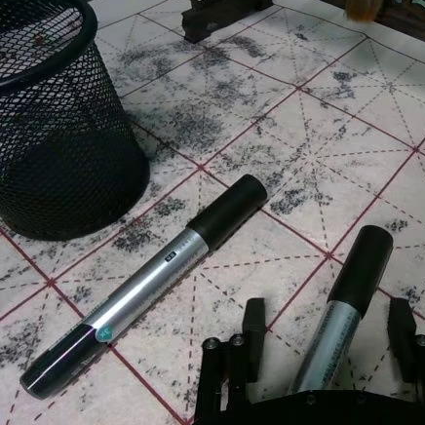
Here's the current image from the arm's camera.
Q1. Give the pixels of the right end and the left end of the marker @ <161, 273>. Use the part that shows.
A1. <260, 183> and <29, 393>

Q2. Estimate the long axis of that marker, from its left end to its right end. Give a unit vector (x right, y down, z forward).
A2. x=0.71, y=-0.64, z=0.30

